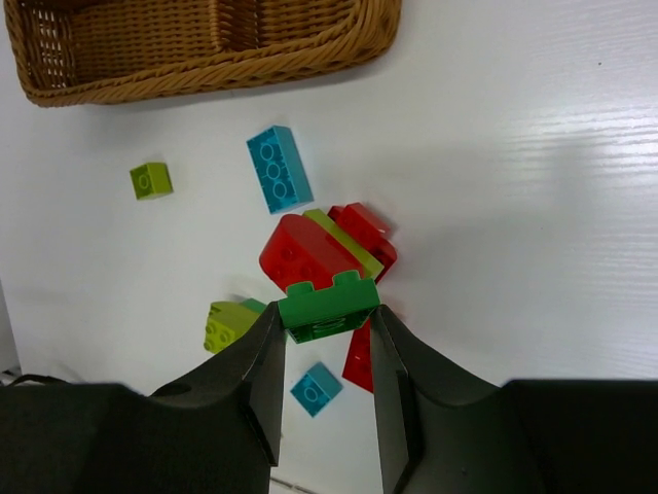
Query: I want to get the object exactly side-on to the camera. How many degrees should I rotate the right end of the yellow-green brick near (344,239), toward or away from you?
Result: turn it away from me by 18 deg
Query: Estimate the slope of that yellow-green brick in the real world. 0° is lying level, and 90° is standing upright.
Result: 3 deg
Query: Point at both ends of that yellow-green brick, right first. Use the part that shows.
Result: (380,272) and (309,207)
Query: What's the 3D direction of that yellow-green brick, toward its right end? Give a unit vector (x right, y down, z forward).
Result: (0.69, 0.65, -0.32)
